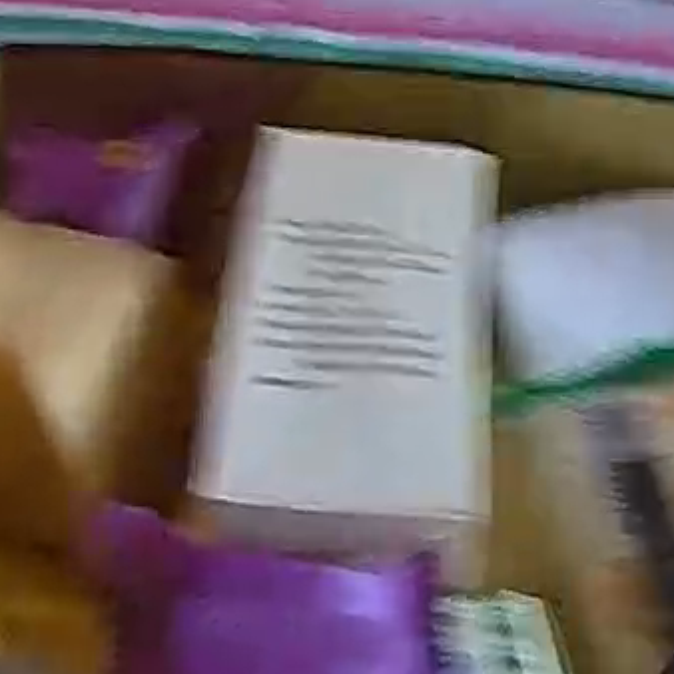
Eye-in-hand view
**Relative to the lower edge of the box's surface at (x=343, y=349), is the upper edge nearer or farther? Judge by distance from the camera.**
Farther

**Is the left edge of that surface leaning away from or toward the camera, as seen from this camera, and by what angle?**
1° away from the camera

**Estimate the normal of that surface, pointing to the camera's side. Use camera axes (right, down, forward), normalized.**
x=-0.01, y=-0.65, z=-0.76

